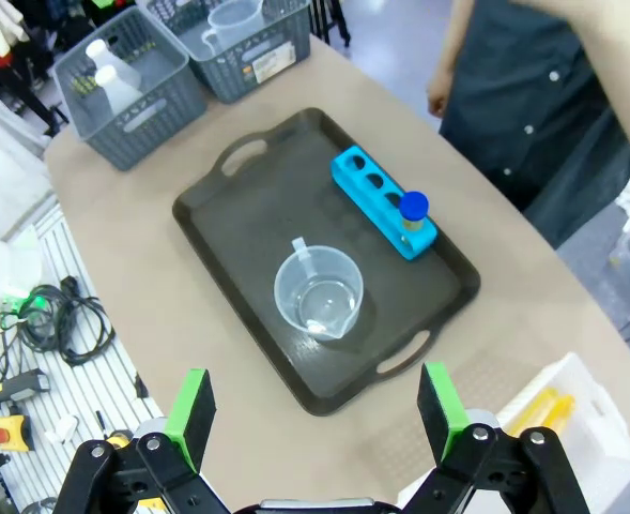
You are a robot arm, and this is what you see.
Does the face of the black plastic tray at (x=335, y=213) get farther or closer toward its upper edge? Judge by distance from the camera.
Farther
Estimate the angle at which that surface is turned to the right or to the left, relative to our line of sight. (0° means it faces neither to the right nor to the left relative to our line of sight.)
Left by 4°
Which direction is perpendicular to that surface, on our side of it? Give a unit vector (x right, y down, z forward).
x=-0.12, y=-0.31, z=-0.94
